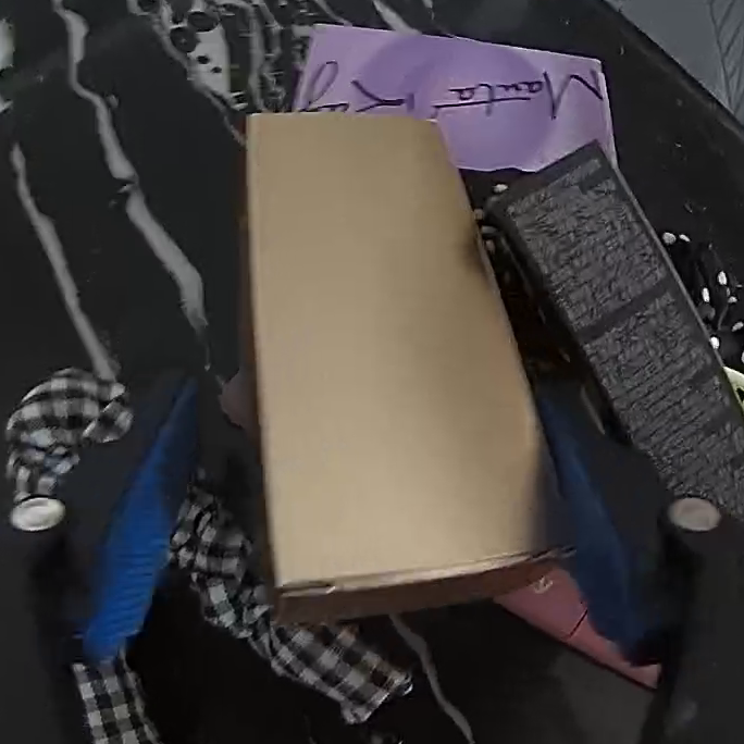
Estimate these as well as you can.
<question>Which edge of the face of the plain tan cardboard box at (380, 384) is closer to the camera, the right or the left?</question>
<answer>left</answer>
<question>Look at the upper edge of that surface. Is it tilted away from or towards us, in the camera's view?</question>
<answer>away</answer>
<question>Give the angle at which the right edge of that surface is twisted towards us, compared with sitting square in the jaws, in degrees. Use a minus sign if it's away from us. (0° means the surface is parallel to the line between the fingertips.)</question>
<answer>-5</answer>
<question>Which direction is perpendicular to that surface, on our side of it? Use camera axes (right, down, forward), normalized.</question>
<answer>x=0.12, y=-0.44, z=-0.89</answer>
